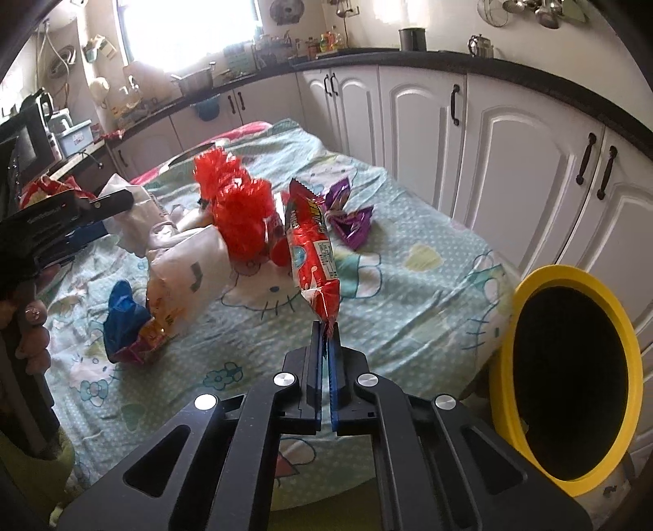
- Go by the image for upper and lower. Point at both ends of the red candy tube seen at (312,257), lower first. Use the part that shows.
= (329,335) and (296,178)
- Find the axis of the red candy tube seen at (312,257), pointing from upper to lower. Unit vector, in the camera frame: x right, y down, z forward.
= x=0.20, y=0.79, z=-0.58
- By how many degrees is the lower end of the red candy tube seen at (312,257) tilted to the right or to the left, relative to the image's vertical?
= right by 12 degrees
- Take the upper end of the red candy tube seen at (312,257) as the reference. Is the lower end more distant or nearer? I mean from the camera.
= nearer
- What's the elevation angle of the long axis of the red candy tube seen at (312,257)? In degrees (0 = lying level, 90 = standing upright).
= 7 degrees
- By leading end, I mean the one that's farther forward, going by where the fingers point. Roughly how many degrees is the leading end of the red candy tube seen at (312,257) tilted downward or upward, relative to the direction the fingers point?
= up by 40 degrees
